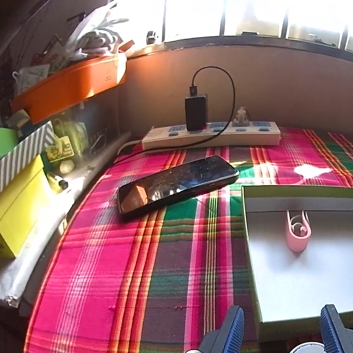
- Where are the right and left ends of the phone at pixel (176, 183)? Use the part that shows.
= (237, 166) and (117, 206)
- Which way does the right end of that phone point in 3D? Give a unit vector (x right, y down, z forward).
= [0.95, -0.27, 0.17]
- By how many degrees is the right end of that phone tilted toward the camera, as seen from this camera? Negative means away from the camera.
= -10
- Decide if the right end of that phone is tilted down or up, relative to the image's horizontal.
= Up.
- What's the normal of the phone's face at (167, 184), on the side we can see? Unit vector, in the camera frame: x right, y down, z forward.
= [-0.17, -0.86, -0.48]
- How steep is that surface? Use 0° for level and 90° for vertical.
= 0°.
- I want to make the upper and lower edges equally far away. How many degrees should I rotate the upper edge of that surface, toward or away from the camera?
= Turn it toward the camera by 59°.
